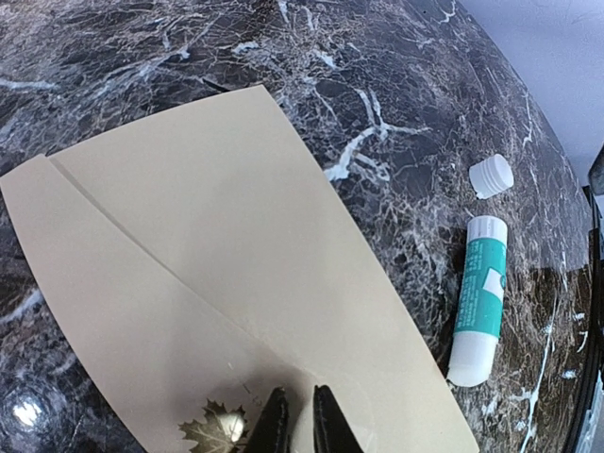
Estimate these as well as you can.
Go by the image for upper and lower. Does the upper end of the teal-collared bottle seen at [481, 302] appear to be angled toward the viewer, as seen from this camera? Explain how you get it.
Ends: upper [485, 216]; lower [468, 387]
Axis, lower to upper (right, down, forward): x=0.28, y=-0.86, z=0.43
Result: no
